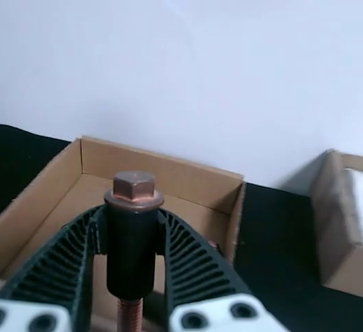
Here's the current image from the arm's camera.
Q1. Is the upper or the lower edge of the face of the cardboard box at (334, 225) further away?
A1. The upper edge

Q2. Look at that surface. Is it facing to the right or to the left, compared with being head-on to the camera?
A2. To the left

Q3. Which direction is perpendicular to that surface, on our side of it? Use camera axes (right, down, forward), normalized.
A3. (-0.97, -0.21, 0.10)

